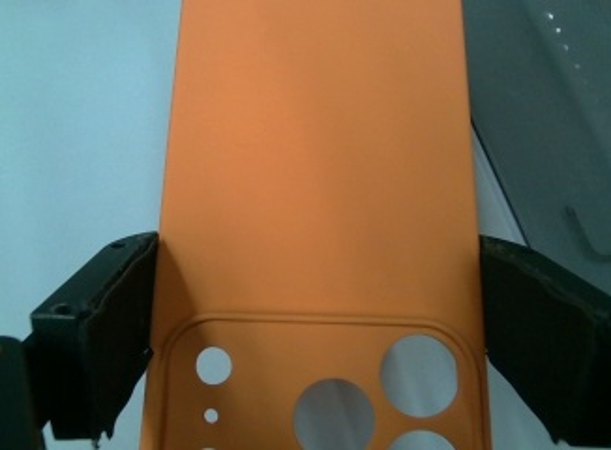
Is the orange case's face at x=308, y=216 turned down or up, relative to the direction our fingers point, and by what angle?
28° up
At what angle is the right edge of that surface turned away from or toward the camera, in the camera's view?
3° away from the camera
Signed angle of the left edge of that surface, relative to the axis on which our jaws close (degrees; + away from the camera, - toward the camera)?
2
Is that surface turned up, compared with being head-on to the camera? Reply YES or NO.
YES
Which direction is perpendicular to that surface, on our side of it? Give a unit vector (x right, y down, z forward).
x=0.05, y=-0.17, z=-0.98
